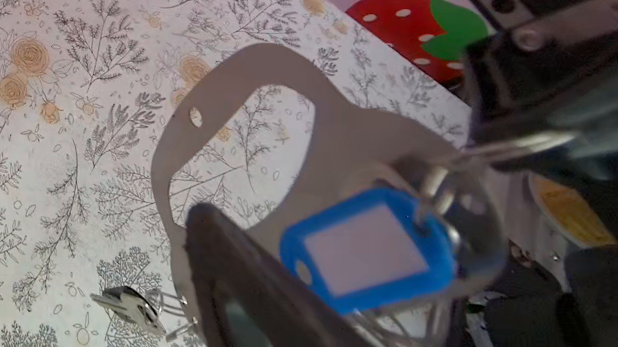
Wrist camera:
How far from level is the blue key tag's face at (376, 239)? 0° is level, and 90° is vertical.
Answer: 87 deg.
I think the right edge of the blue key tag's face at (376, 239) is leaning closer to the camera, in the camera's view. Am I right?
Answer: Yes.
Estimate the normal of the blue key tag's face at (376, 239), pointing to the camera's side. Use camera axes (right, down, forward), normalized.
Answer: (-0.69, -0.04, -0.73)
